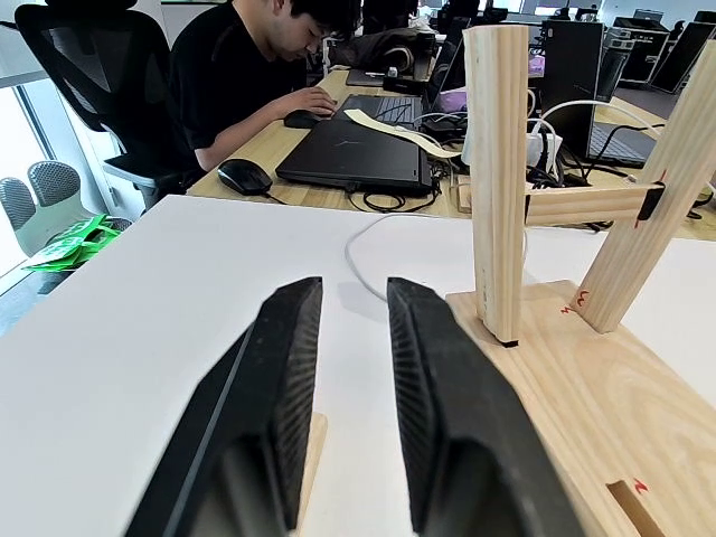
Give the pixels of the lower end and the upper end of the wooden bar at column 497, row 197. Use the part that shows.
column 498, row 343 and column 496, row 21
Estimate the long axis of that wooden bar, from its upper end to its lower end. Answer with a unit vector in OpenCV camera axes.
(0.20, 0.87, 0.44)
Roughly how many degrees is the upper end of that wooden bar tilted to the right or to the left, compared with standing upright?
to the left by 16°
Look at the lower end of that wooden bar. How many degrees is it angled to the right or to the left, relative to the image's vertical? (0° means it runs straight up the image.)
0°
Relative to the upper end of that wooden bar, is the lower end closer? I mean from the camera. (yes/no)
no
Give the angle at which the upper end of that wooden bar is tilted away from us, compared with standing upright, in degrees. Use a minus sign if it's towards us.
4
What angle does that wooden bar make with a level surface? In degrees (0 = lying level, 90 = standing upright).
74°
